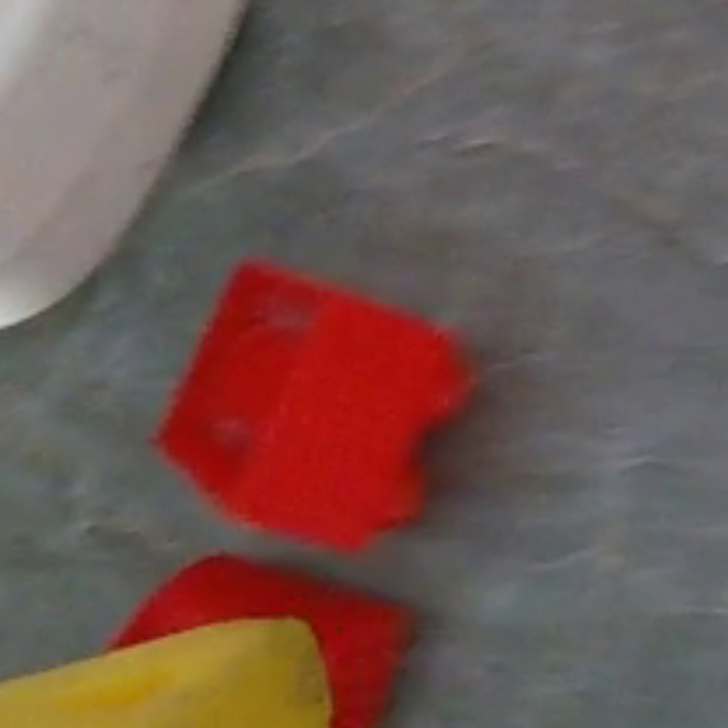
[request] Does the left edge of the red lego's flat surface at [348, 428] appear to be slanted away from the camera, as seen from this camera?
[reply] No.
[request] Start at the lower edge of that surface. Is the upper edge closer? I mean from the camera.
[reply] Yes.
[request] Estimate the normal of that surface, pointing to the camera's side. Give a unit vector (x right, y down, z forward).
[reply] (0.33, 0.19, -0.93)
